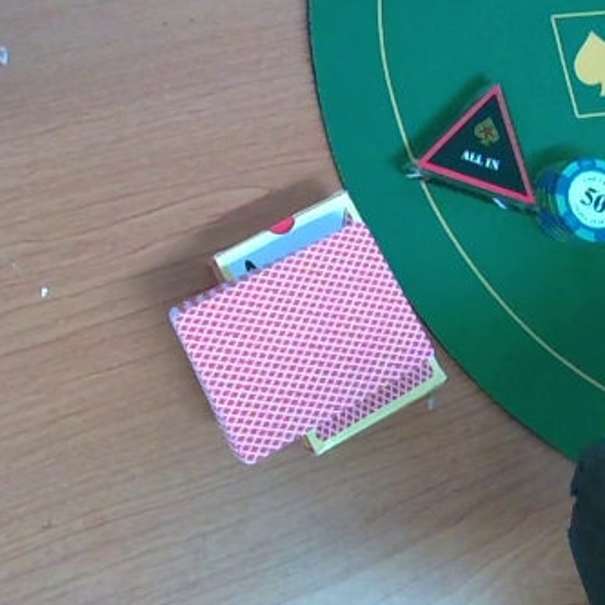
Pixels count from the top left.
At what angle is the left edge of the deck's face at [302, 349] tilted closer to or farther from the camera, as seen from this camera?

17° closer

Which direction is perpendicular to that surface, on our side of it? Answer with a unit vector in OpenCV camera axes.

x=0.29, y=-0.07, z=-0.96

